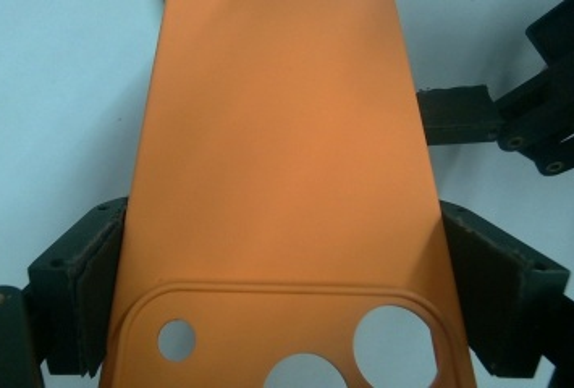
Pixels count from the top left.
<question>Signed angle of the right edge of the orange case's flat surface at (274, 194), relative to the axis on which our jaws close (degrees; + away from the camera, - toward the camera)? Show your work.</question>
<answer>Normal (right, down, forward): x=0.11, y=-0.35, z=-0.93
Line between the fingertips: x=0.99, y=0.00, z=0.12
Result: 0</answer>
